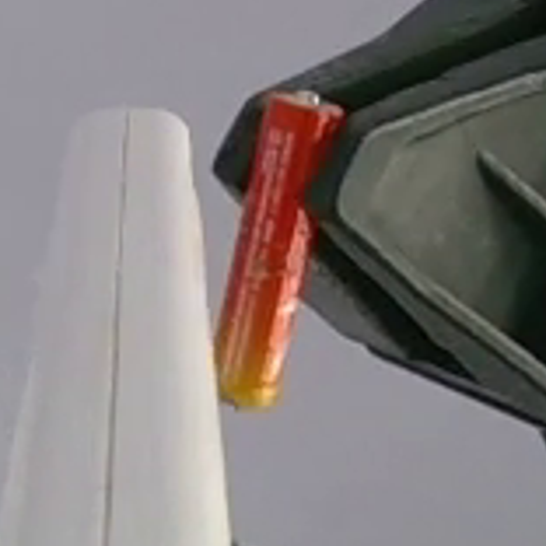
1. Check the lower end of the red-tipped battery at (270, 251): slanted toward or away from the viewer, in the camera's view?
away
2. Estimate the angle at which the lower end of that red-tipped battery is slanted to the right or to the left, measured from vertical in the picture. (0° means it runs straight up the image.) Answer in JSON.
{"direction": "left", "degrees": 10}
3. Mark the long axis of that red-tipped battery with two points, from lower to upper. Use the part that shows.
(243, 408) and (298, 91)
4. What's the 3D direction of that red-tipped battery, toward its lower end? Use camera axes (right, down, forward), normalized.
[-0.17, 0.96, 0.21]
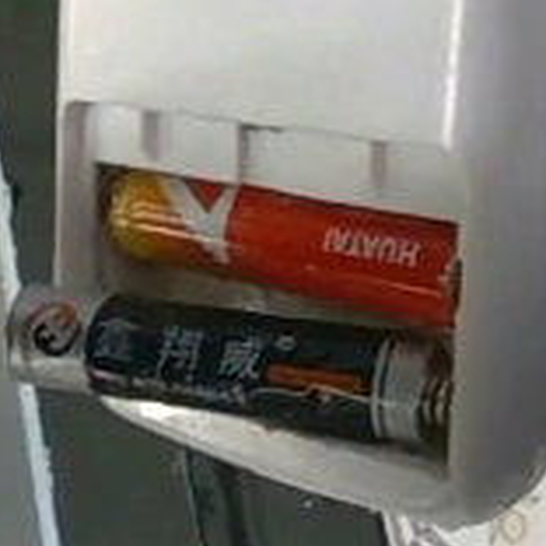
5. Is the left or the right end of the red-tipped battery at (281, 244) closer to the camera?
right
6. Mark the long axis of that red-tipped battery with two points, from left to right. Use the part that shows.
(105, 207) and (460, 281)
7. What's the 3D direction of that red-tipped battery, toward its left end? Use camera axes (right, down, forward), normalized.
[-0.79, -0.17, 0.59]
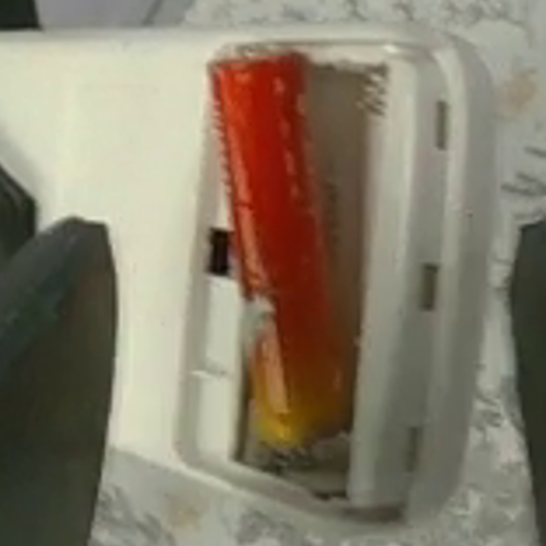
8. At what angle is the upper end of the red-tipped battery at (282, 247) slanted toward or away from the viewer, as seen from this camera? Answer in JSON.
{"direction": "away", "degrees": 1}
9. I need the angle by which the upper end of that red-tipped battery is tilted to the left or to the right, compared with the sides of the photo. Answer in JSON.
{"direction": "left", "degrees": 9}
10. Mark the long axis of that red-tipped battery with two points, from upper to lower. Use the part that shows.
(251, 54) and (314, 445)
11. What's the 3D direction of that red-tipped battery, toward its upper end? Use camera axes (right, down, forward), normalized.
[-0.16, -0.99, 0.00]
